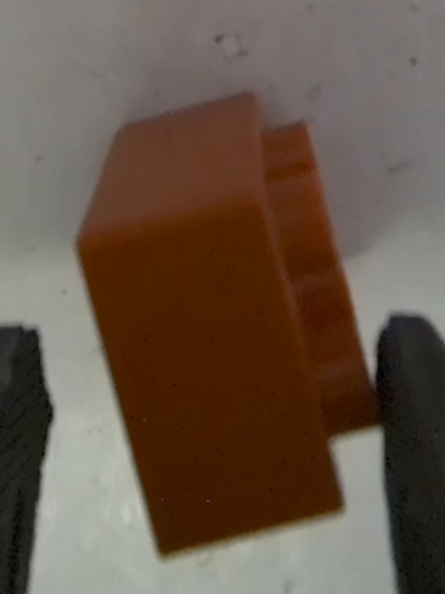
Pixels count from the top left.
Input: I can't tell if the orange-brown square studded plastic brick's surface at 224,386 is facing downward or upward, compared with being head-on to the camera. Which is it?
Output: Down
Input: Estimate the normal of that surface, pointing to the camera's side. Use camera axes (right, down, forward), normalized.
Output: (-0.01, 0.45, -0.89)
